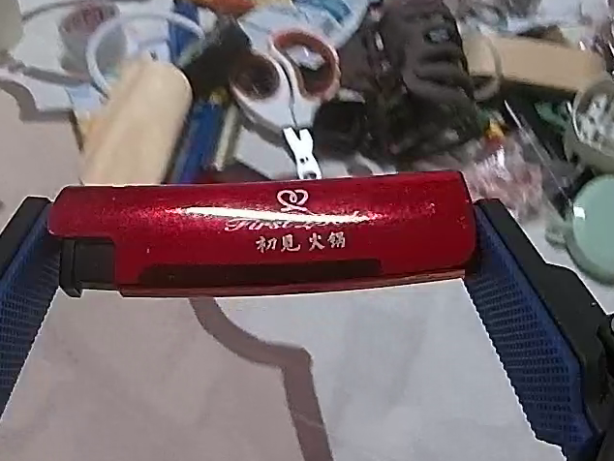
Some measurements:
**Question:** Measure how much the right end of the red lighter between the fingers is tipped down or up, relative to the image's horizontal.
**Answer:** up by 3°

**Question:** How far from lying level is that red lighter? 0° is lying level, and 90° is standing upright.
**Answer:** 2°

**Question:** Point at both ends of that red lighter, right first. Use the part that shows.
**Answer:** column 474, row 220 and column 47, row 243

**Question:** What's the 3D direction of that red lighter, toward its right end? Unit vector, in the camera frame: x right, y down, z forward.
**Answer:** [0.99, -0.07, 0.08]

